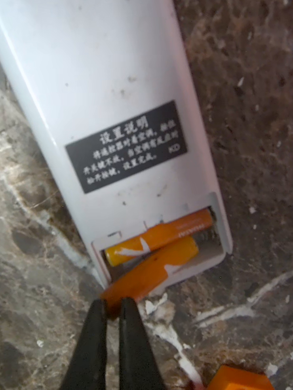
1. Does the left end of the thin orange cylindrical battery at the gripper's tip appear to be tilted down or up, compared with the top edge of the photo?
Down
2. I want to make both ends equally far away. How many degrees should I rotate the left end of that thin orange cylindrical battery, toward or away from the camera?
Turn it away from the camera by 4°
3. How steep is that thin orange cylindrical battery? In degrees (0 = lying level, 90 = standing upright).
1°
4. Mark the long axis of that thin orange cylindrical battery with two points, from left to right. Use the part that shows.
(106,259) and (211,214)
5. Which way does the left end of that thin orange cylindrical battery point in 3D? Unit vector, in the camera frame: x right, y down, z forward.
[-0.92, 0.38, -0.08]
